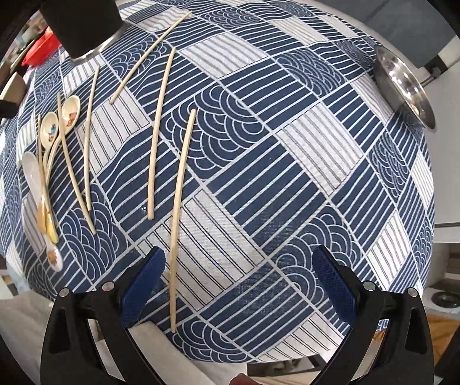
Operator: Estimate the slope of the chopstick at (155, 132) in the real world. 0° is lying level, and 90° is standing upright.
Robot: 0 degrees
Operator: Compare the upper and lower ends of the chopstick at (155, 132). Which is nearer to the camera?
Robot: the lower end
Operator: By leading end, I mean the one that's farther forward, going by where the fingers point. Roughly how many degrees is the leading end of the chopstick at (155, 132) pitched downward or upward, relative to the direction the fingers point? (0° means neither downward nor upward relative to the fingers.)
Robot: upward by 69 degrees
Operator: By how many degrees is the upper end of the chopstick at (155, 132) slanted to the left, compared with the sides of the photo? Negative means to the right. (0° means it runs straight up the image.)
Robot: -8
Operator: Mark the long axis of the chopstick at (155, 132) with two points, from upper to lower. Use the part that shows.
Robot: (174, 47) and (151, 219)
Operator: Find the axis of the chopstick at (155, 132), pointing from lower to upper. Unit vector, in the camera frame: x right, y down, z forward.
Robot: [-0.04, -0.99, 0.14]
